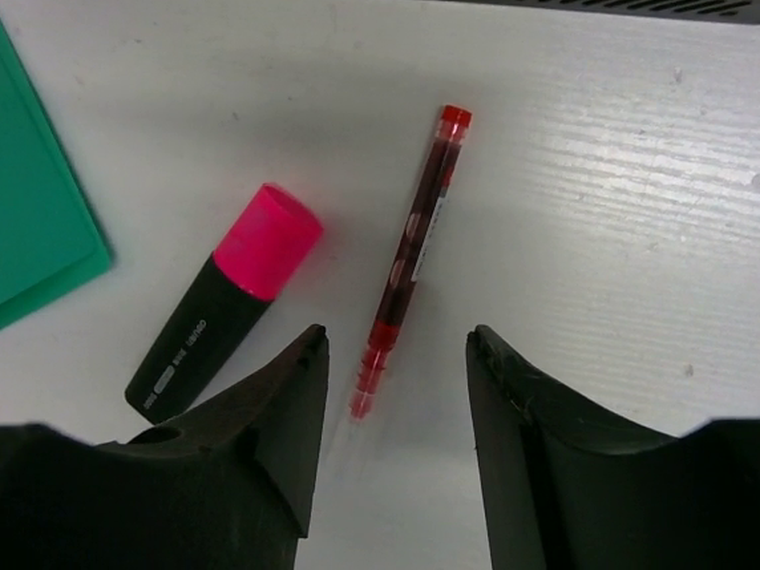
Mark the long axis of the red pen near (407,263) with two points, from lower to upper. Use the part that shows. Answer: (355,419) and (459,108)
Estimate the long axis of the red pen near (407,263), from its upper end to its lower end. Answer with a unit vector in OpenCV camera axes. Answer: (-0.30, 0.91, 0.28)
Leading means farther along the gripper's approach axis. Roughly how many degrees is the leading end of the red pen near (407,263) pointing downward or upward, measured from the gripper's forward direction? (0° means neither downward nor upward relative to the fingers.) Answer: 55° upward
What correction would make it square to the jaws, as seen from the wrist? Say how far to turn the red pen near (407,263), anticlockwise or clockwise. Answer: Turn it 22° anticlockwise
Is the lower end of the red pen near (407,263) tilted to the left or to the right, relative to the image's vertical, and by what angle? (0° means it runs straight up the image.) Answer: 19° to the left
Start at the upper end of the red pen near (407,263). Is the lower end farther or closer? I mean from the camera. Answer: Farther
